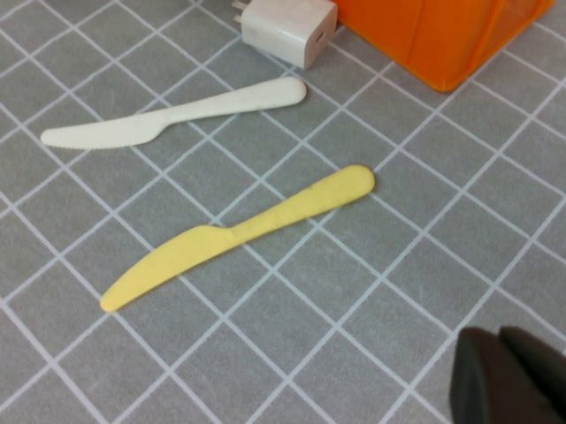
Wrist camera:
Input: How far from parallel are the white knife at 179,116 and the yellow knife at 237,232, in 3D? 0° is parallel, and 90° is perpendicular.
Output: 9°
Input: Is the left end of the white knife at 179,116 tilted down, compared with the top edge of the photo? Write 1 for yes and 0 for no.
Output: 1
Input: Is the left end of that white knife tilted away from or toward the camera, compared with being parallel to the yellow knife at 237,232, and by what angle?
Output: 6° away from the camera
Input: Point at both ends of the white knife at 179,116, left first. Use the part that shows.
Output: 44,149 and 305,84
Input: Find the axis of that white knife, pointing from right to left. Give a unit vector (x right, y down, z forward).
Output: (-0.96, 0.27, -0.11)
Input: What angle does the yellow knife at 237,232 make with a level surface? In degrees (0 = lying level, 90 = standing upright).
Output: 1°
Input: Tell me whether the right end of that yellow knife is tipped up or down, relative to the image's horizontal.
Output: up
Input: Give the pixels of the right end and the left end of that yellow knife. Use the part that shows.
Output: 373,174 and 95,293
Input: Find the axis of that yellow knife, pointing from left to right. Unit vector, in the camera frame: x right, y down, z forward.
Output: (0.90, -0.39, 0.18)
